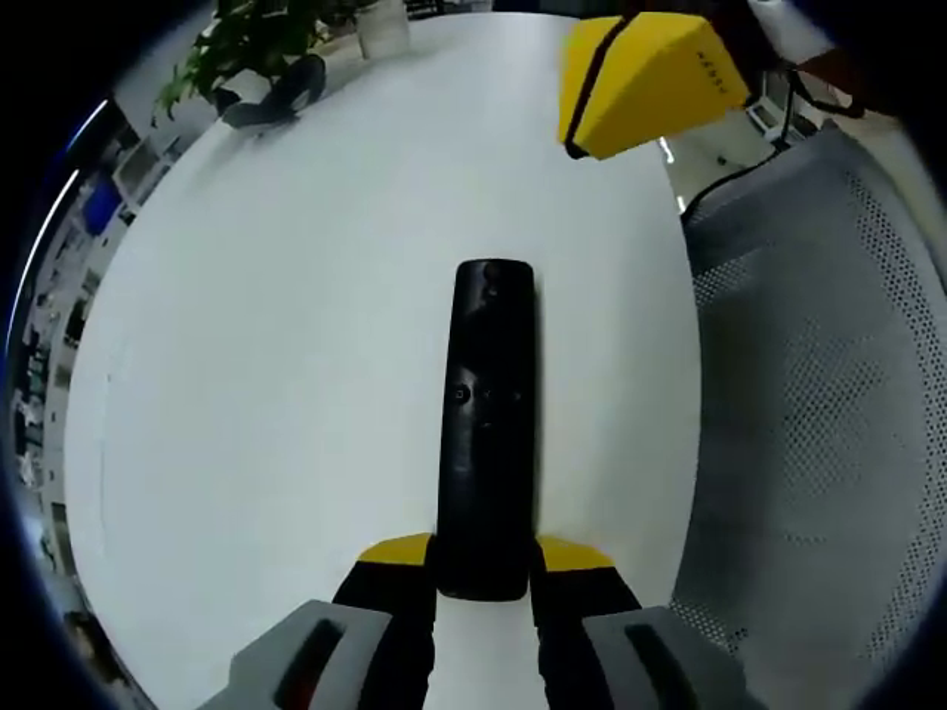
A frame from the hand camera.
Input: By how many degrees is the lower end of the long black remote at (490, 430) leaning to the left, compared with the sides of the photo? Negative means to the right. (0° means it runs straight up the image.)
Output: 2
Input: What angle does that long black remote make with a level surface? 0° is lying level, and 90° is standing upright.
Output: 2 degrees
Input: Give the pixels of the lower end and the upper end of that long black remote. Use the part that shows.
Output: (484, 600) and (495, 259)
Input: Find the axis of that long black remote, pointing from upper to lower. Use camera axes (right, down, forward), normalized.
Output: [-0.05, 0.95, -0.30]
